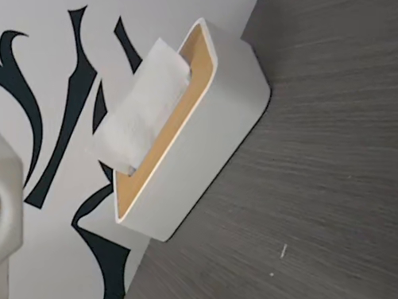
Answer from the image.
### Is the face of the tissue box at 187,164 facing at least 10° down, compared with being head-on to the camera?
Yes.

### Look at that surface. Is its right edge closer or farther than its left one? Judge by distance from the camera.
Farther.

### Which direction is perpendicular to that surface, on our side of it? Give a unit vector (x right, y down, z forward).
[0.20, 0.52, -0.83]

